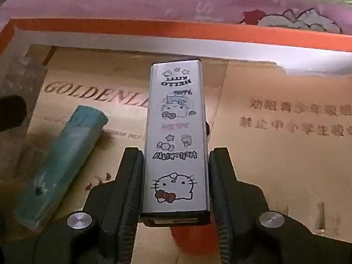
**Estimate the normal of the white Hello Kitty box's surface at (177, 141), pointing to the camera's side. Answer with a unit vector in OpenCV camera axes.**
x=-0.14, y=-0.54, z=-0.83

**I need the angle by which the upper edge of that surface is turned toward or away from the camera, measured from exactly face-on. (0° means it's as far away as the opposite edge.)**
Away by 32 degrees

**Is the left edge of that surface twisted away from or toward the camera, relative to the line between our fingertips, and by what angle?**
Away by 8 degrees

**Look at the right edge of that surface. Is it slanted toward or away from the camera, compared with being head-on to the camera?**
Toward

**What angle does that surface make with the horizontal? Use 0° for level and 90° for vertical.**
2 degrees

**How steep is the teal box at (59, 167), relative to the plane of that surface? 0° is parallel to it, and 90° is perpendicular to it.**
6 degrees

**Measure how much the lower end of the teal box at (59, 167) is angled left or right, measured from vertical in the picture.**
Left by 30 degrees

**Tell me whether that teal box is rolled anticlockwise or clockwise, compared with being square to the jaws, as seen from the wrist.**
Clockwise

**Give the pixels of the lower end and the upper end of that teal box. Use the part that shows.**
(25, 227) and (95, 106)

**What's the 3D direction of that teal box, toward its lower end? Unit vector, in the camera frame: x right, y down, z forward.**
x=-0.40, y=0.85, z=-0.36

